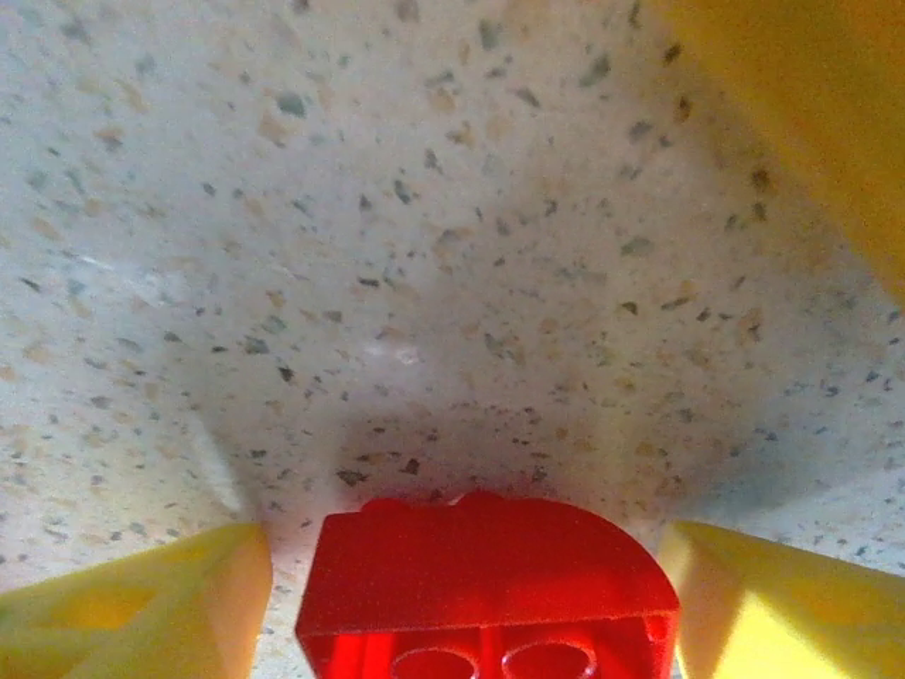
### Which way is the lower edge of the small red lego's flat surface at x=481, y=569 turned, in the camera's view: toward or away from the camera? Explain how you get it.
Normal (right, down, forward): (-0.08, -0.89, -0.45)
Result: toward

